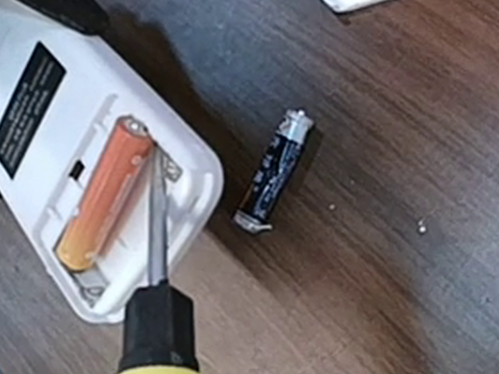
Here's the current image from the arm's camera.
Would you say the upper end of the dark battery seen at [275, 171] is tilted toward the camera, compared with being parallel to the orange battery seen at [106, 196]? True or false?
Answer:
false
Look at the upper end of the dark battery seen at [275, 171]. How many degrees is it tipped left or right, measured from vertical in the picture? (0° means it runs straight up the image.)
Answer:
right by 25°
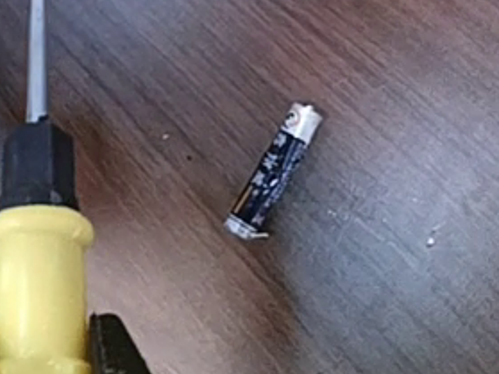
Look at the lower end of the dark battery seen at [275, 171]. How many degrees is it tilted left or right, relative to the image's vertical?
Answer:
left by 30°
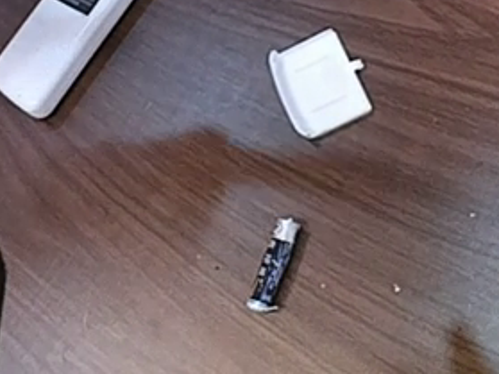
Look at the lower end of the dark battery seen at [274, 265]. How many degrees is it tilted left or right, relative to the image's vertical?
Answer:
left by 19°
